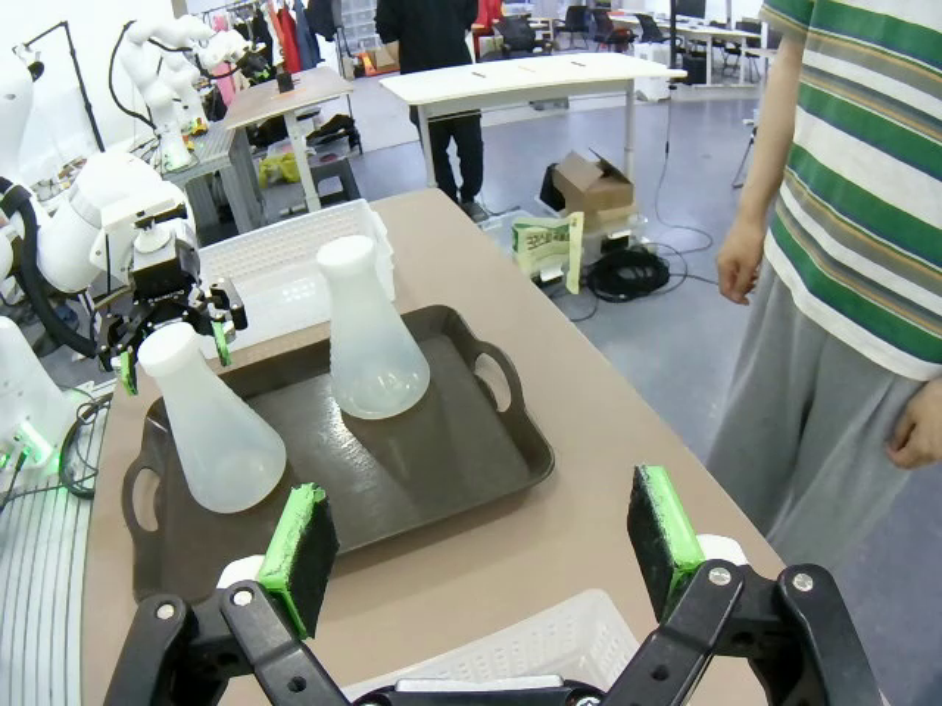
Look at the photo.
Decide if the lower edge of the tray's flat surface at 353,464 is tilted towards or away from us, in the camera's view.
towards
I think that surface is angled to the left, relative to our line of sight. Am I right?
yes
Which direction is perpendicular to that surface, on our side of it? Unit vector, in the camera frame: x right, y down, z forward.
[-0.10, -0.76, -0.64]
